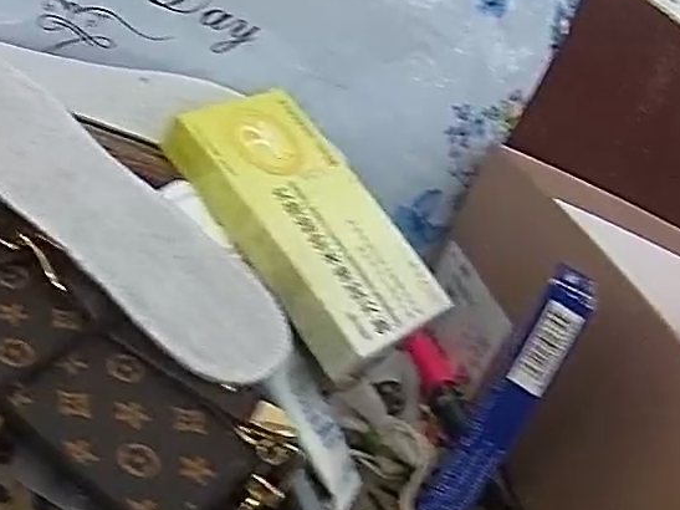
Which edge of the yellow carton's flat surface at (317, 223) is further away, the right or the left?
the right edge

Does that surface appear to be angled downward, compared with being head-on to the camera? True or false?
false

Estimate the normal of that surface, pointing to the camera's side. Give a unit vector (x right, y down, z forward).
x=0.53, y=-0.56, z=-0.64

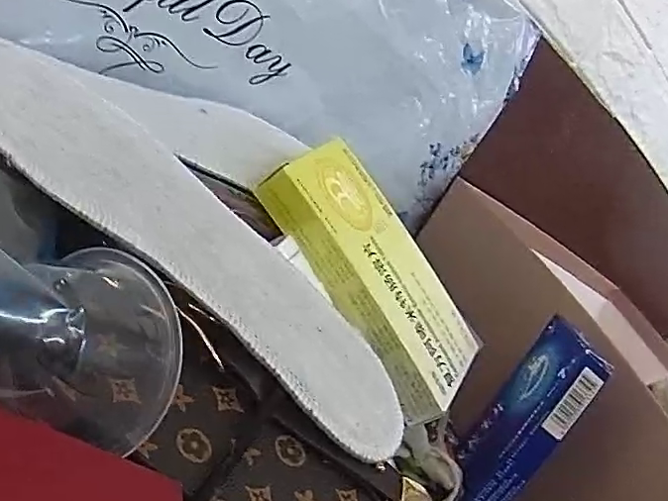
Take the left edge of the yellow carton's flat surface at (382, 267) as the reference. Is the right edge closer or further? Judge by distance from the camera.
further

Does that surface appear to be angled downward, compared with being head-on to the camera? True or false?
false

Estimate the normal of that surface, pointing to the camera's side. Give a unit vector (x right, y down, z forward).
x=0.72, y=-0.47, z=-0.51

